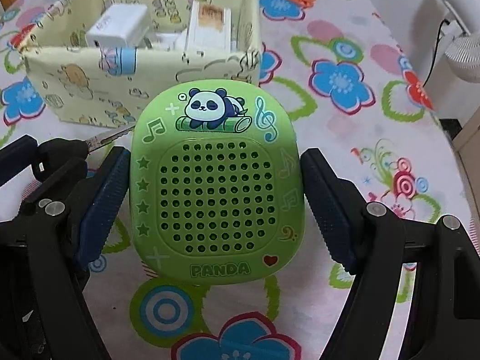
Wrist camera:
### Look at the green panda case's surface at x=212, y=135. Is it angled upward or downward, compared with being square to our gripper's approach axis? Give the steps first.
Normal (right, down, forward): [0.10, -0.17, -0.98]
Fingers: [-0.08, -0.58, 0.81]
Result: Up.

